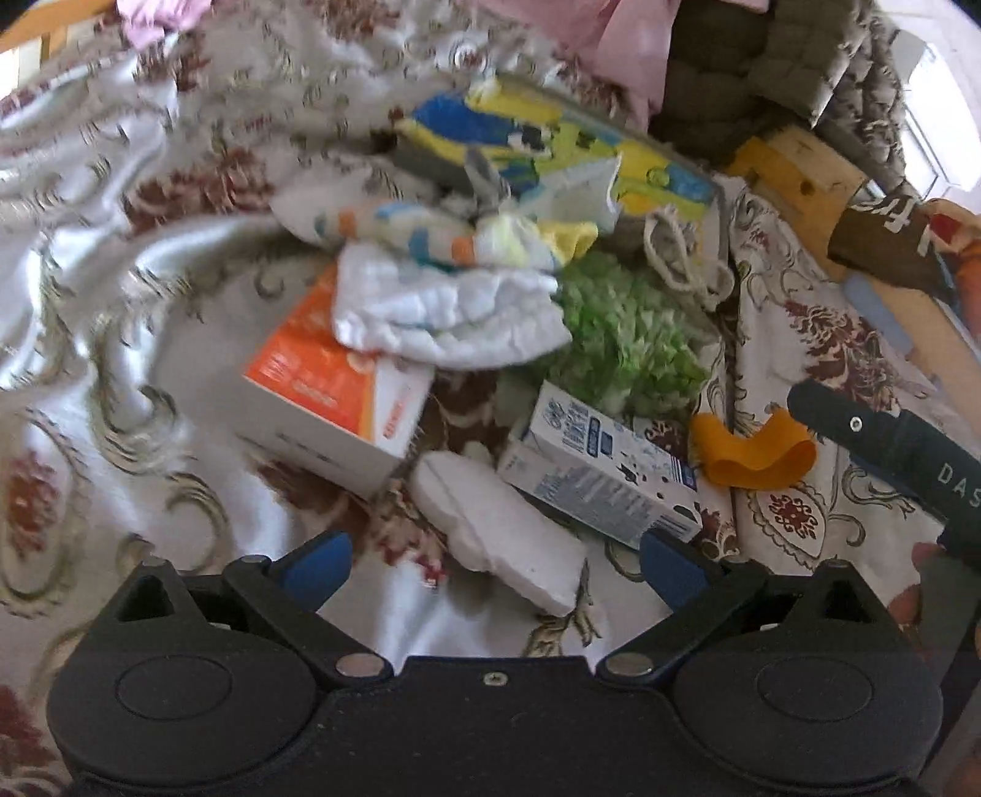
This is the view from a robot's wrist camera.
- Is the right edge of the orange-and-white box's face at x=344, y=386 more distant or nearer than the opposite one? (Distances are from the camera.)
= More distant
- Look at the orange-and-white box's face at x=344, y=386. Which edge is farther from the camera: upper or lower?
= The upper edge
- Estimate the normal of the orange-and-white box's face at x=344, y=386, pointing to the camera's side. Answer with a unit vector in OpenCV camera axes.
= (0.50, -0.55, -0.67)
